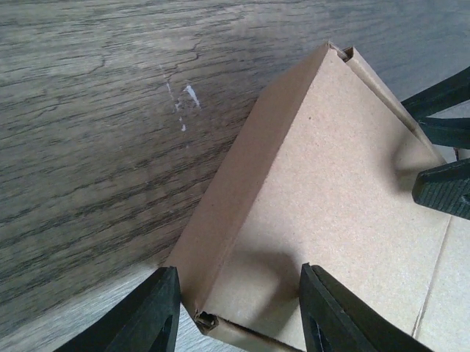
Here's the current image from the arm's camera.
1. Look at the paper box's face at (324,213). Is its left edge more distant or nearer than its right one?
Nearer.
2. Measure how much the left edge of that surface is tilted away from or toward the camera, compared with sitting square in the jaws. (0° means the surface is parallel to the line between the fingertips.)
Toward by 26°.
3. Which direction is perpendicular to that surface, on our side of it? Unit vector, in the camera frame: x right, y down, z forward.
x=0.43, y=-0.05, z=-0.90
